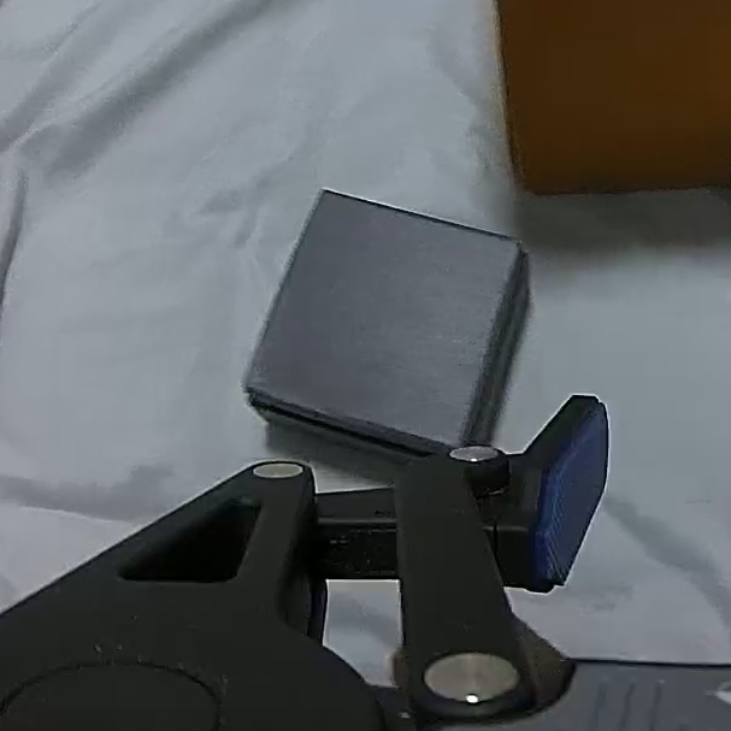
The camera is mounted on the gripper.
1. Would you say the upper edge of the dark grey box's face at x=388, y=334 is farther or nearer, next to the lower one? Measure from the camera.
farther
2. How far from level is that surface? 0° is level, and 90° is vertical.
3°
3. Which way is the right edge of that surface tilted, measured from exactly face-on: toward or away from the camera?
toward the camera
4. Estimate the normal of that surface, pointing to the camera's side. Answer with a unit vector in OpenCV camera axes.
[-0.19, -0.35, -0.92]
